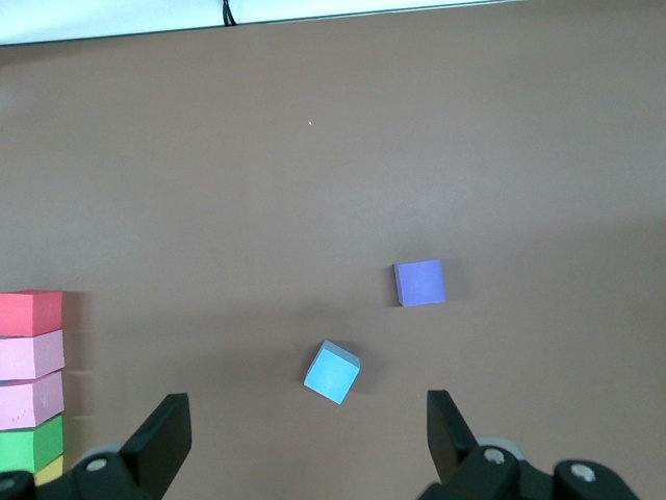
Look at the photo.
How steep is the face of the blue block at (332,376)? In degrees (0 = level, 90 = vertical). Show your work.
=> Normal (right, down, forward): [-0.06, -0.01, -1.00]
Up: [-0.04, -0.01, -1.00]
Result: 1 deg
